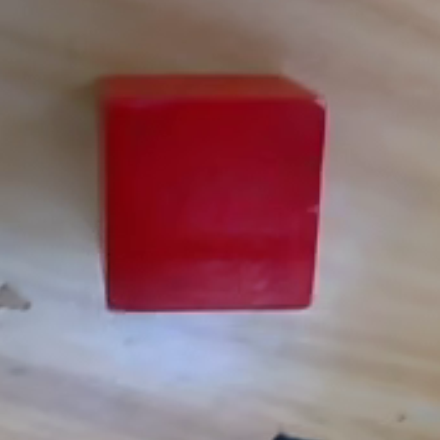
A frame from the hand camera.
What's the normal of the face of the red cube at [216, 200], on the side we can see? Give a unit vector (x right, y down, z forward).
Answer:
(0.15, 0.22, -0.96)
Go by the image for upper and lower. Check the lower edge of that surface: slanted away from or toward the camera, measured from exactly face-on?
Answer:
Away
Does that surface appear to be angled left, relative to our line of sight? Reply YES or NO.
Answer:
NO
